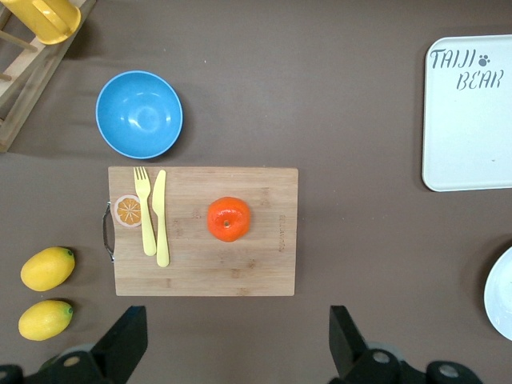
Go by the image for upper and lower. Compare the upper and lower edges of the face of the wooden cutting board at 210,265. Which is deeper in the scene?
the lower edge

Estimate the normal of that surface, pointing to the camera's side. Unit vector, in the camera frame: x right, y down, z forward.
[0.02, 0.13, -0.99]

